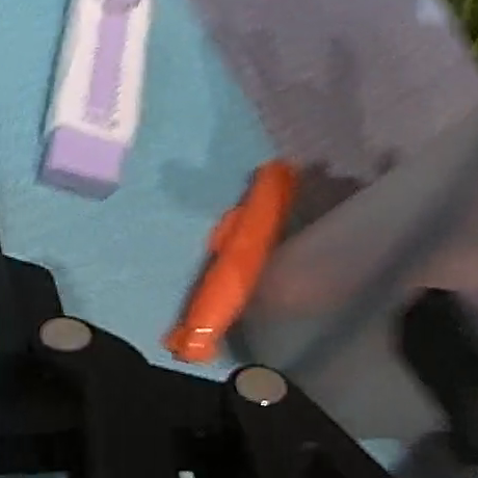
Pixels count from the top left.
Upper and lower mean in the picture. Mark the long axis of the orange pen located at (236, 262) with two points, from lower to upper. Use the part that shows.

(182, 361) and (283, 158)

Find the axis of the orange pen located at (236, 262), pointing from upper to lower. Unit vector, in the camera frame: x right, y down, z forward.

x=-0.38, y=0.79, z=-0.48

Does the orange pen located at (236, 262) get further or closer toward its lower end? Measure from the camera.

Closer.

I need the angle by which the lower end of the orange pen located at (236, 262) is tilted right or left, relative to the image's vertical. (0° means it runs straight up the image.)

26 deg left.

